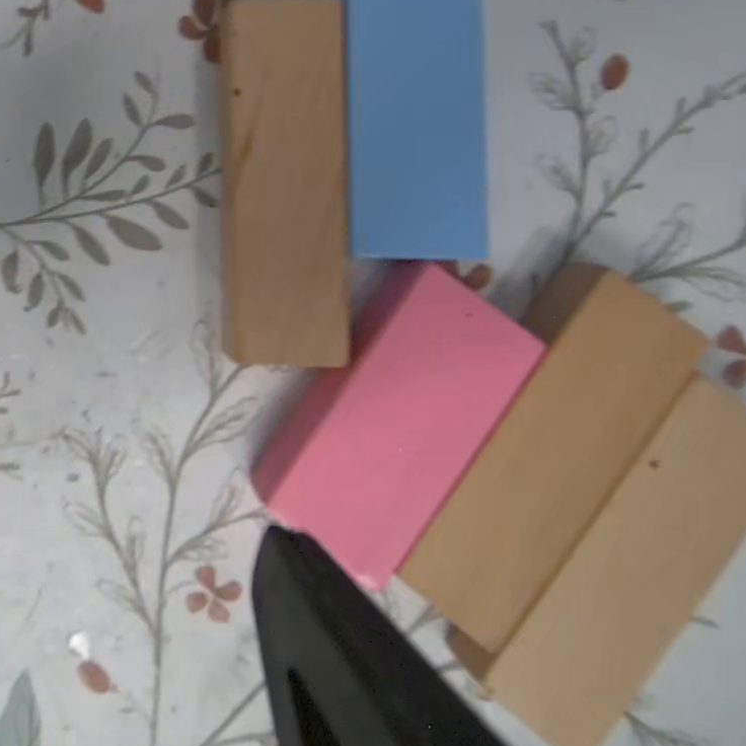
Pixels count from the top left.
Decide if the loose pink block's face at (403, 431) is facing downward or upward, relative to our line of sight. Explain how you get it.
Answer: Normal (right, down, forward): (0.34, 0.16, -0.93)
Result: Down
